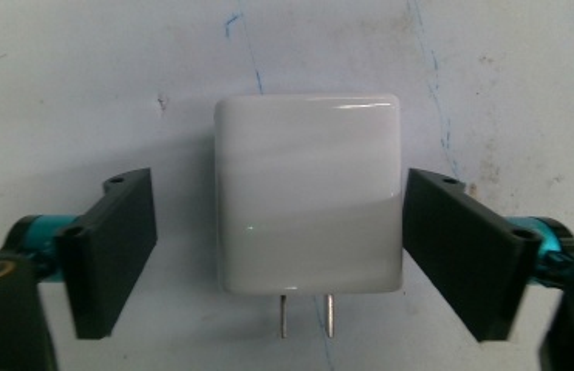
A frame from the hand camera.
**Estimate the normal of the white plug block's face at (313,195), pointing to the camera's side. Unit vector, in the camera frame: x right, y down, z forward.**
x=0.10, y=0.00, z=-0.99

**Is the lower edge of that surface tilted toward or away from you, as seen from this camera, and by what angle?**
2 degrees away from me

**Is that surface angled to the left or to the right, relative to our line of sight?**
to the right

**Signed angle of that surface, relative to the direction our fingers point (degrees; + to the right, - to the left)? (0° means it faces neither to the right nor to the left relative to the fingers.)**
-1

